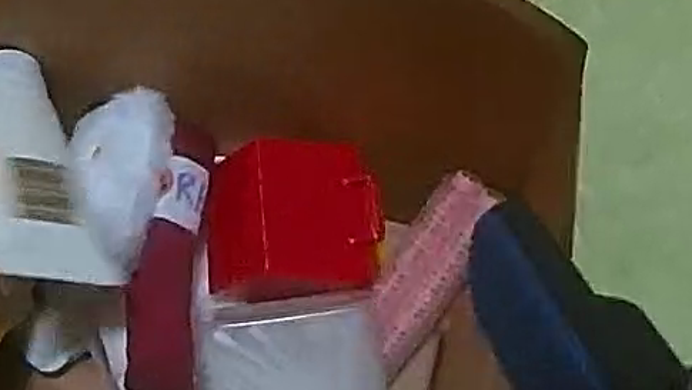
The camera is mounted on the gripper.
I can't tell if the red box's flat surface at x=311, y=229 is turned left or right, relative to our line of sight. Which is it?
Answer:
Right
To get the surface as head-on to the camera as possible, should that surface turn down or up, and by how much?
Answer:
Turn it 13 degrees down
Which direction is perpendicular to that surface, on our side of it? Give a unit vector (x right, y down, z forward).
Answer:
[0.48, -0.24, -0.85]
